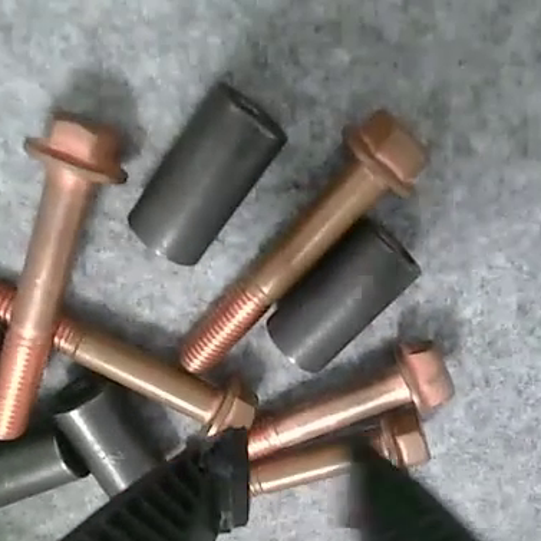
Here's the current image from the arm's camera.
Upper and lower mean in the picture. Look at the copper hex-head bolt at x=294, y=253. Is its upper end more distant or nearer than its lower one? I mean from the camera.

Nearer.

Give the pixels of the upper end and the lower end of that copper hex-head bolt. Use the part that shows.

x=410, y=132 and x=185, y=367

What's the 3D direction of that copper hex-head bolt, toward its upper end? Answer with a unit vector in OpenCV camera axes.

(0.65, -0.67, -0.35)

